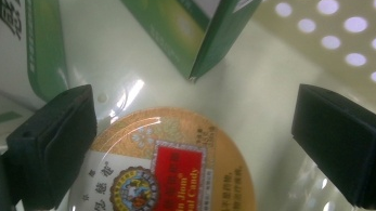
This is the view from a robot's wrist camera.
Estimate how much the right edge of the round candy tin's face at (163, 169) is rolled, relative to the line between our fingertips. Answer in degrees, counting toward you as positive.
-6
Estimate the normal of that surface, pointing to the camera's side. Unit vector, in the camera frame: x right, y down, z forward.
x=0.18, y=-0.18, z=-0.97
